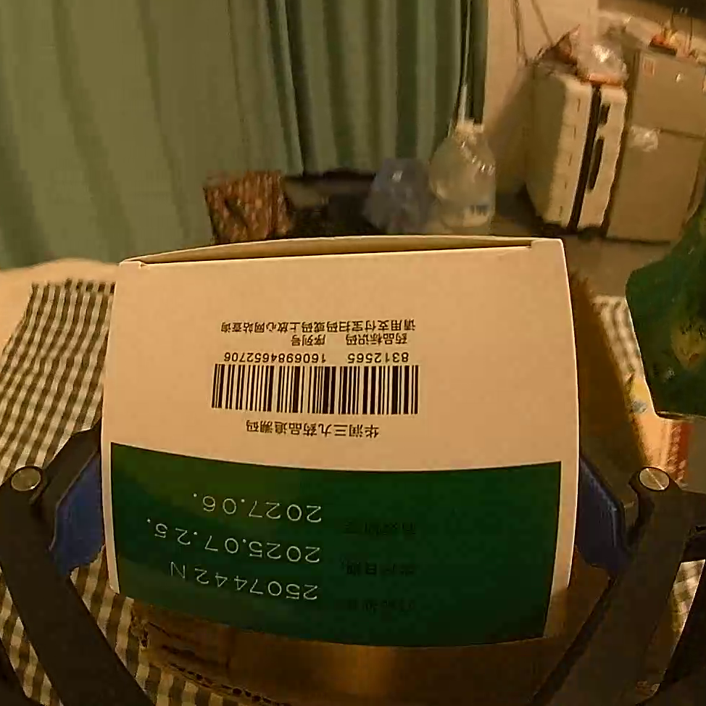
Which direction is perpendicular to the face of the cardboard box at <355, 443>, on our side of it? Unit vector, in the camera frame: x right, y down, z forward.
[-0.13, -0.09, -0.99]
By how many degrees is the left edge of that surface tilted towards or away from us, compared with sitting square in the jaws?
Away from us by 10°
